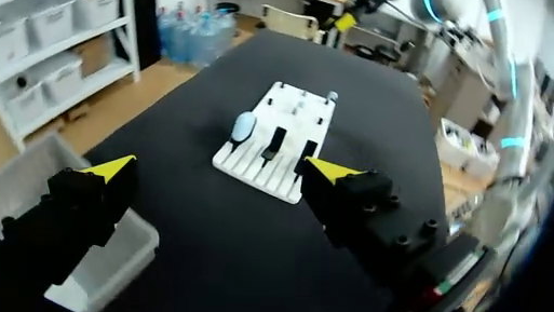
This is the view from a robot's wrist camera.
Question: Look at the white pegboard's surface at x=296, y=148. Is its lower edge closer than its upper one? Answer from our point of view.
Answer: Yes.

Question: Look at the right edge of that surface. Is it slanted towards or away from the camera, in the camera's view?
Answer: Away.

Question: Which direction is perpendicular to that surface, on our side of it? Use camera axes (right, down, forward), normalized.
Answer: x=0.20, y=-0.62, z=-0.76

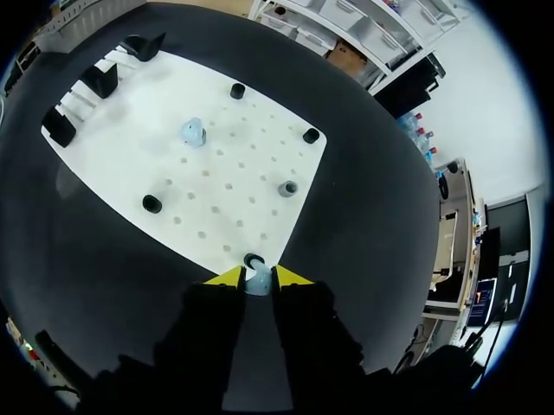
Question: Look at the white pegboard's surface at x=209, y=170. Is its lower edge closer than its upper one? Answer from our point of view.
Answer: Yes.

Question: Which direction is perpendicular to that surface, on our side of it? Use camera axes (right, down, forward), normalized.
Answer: x=0.39, y=-0.15, z=-0.91

